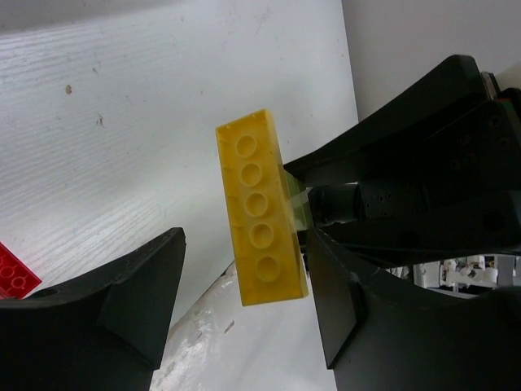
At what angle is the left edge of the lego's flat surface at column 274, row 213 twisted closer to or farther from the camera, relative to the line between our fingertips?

farther by 23°

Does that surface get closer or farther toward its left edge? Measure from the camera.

farther

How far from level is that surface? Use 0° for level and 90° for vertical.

79°

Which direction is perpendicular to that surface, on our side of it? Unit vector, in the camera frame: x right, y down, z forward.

x=-0.39, y=-0.18, z=-0.90

